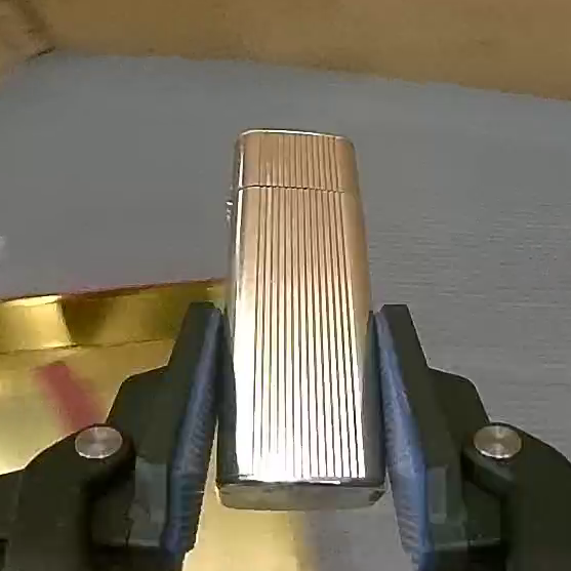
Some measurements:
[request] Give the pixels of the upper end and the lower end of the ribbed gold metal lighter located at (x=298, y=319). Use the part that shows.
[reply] (x=291, y=128) and (x=305, y=509)
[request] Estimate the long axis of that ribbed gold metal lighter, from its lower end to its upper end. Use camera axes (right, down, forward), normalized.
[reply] [-0.02, -0.91, 0.42]
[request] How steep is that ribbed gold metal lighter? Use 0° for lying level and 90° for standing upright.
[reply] 16°.
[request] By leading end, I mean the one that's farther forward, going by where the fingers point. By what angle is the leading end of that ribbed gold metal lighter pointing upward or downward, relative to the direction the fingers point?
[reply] 38° upward.
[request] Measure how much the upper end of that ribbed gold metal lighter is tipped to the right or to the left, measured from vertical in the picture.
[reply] 2° to the left.
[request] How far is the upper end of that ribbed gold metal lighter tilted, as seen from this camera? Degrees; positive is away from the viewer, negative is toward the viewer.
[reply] 24
